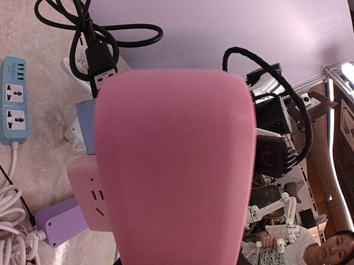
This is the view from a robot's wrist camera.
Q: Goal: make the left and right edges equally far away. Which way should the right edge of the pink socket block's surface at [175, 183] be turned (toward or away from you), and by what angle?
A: Turn it away from me by 5°
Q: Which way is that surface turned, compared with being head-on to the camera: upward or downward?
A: Downward
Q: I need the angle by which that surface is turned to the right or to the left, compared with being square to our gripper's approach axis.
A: To the left by 4°
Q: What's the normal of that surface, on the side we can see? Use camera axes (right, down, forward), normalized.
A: x=-0.06, y=0.24, z=-0.97
